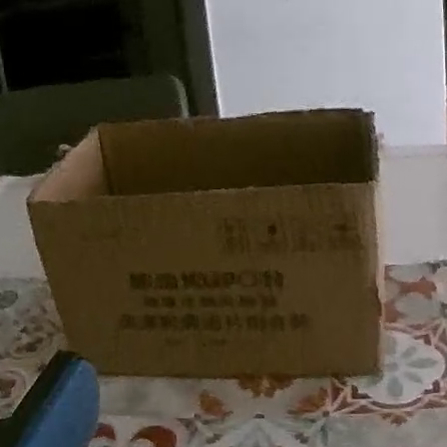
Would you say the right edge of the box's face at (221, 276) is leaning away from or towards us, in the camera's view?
Towards
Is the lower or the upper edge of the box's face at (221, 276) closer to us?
Upper
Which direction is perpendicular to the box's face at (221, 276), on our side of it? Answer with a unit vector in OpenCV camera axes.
[-0.18, 0.49, -0.85]
